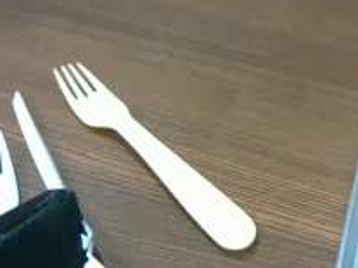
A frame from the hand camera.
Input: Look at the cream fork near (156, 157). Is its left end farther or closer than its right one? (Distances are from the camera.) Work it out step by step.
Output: Ends: left (57, 65); right (251, 244)
Axis, right to left (right, down, forward): (-0.63, -0.56, 0.53)
Result: Farther.
